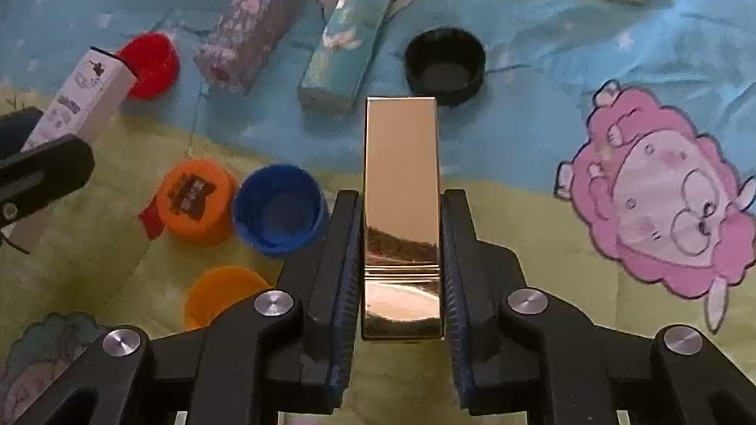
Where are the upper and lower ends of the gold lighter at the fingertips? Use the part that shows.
column 399, row 98 and column 406, row 340
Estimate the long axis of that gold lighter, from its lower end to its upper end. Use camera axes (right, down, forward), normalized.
[0.00, -0.93, 0.36]
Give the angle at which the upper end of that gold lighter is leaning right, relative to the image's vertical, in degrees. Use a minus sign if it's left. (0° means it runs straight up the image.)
-2
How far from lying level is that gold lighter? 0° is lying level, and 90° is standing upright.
0 degrees
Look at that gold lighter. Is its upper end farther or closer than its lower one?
Farther
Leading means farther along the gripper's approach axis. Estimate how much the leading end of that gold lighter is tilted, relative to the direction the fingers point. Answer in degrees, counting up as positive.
38
